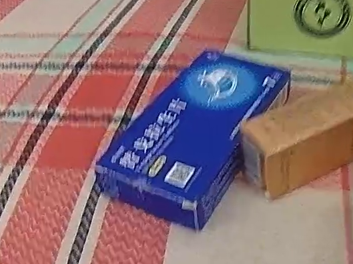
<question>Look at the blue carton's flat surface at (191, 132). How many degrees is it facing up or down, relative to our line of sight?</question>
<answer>Up by 50 deg</answer>
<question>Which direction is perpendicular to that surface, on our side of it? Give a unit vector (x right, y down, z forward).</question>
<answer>[-0.10, -0.76, -0.64]</answer>
